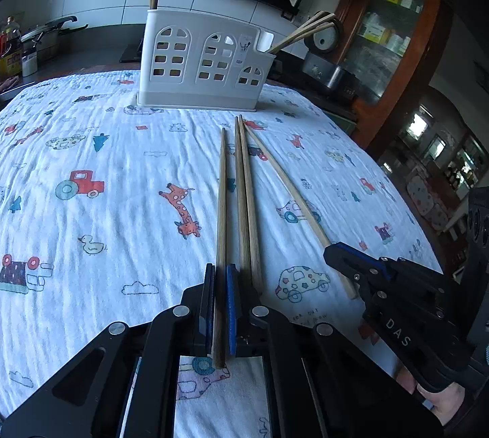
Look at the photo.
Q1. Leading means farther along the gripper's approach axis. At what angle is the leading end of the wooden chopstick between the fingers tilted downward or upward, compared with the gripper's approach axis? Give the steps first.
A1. Ends: upper (223,128); lower (218,368)
Axis, lower to upper (right, down, forward): [-0.05, -0.79, 0.60]
Fingers: [-0.12, -0.27, 0.96]
Result: 37° up.

